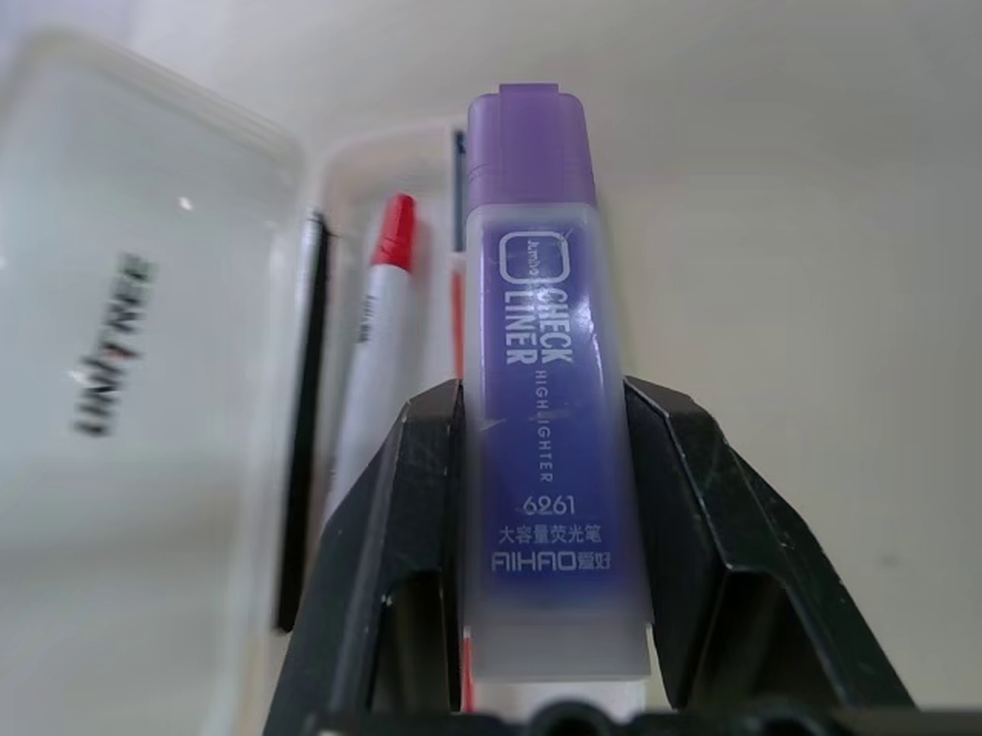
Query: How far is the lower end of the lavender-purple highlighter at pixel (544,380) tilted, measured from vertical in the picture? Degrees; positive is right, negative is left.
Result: 3
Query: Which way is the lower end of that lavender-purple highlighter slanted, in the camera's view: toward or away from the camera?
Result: toward the camera
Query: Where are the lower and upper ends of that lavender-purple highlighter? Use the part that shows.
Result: (561,682) and (526,82)
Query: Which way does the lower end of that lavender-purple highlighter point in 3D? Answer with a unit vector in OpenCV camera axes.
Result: x=0.01, y=0.90, z=-0.44
